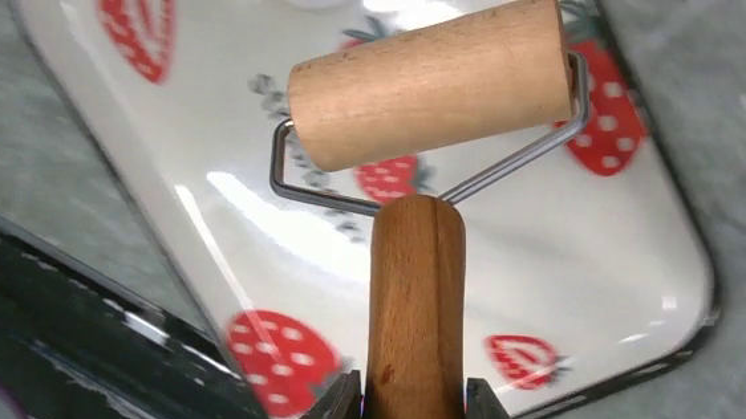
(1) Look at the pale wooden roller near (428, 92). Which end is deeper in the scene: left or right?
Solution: the left end
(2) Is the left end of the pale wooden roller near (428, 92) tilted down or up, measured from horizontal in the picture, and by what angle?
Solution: 16° down
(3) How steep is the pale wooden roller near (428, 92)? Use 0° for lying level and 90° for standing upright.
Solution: 3°
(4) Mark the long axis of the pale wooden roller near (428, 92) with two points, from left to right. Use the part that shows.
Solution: (295, 130) and (567, 52)
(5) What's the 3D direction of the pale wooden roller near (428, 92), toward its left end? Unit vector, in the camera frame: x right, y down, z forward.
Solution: (-0.90, 0.21, 0.38)
